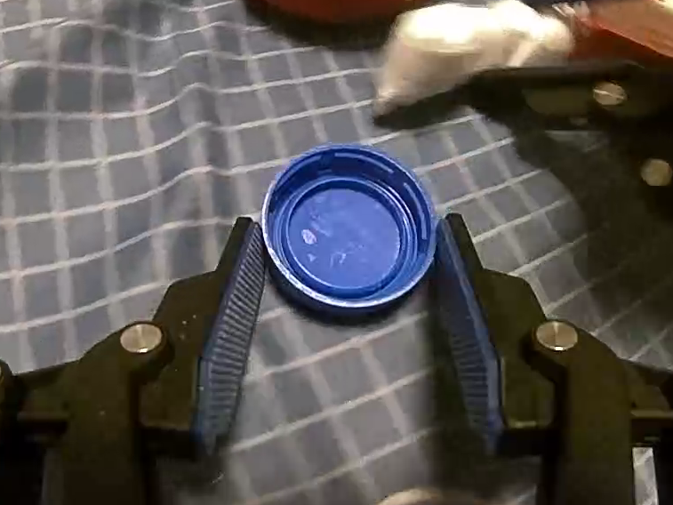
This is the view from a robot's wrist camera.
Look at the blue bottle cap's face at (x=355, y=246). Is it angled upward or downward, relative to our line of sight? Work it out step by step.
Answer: Normal (right, down, forward): (0.02, -0.31, -0.95)
Result: up
